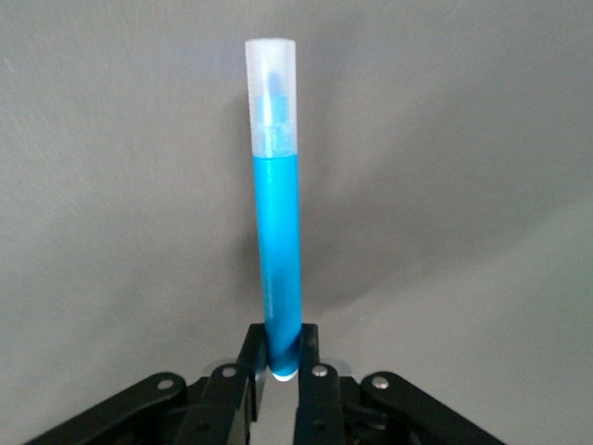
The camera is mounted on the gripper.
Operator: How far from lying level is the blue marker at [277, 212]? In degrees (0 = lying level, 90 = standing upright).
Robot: 2°
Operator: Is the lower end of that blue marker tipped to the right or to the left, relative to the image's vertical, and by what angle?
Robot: right by 3°
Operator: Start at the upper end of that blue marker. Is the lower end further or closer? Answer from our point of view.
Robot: further
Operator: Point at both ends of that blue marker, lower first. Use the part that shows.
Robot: [286, 380] and [269, 39]
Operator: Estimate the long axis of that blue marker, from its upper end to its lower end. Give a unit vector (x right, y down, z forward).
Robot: [0.03, 0.94, 0.35]
